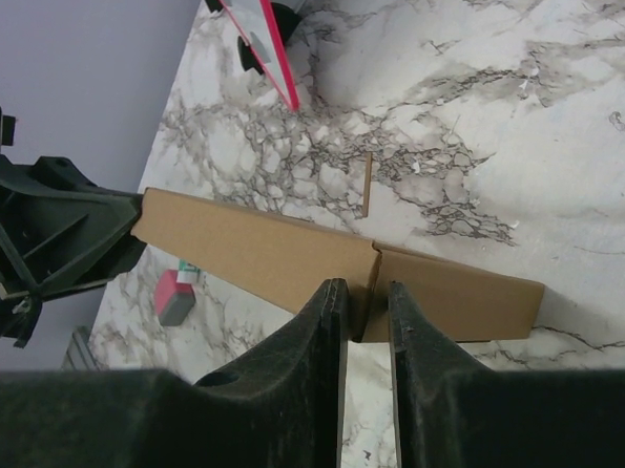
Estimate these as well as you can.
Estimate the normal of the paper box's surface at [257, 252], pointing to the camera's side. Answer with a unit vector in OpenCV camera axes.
(-0.74, -0.18, -0.65)
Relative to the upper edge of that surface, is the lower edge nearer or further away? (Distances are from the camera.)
Nearer
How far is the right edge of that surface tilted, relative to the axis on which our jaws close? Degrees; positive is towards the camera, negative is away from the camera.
38
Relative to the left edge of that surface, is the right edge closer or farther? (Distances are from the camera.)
Closer
